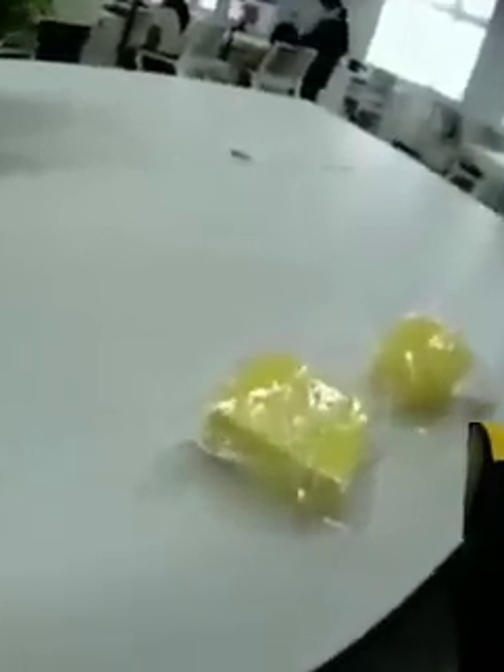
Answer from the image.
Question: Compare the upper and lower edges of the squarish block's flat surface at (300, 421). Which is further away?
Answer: upper

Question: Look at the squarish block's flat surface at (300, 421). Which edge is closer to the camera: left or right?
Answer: left

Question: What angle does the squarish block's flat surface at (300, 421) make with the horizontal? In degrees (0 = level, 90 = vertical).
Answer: 3°

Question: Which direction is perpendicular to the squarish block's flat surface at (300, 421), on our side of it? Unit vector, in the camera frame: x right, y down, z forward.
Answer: x=0.37, y=-0.68, z=-0.63

